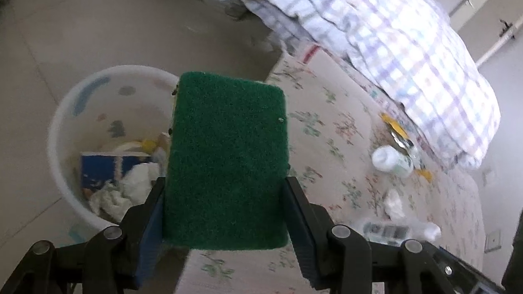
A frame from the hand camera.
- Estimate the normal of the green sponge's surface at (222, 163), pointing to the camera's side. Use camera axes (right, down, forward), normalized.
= [0.29, -0.22, -0.93]
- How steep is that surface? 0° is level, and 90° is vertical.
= 17 degrees
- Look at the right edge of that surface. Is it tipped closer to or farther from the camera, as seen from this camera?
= Farther from the camera
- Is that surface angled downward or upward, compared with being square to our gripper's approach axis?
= Upward
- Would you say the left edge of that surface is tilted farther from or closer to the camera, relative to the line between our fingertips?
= Closer to the camera
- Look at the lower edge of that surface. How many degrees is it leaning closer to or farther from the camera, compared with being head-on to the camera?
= Closer to the camera by 9 degrees
